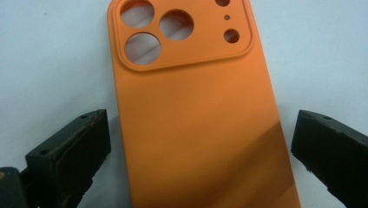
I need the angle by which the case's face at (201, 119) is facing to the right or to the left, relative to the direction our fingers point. 3° to the right.
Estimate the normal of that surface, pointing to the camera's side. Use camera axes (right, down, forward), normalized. x=0.05, y=-0.13, z=-0.99
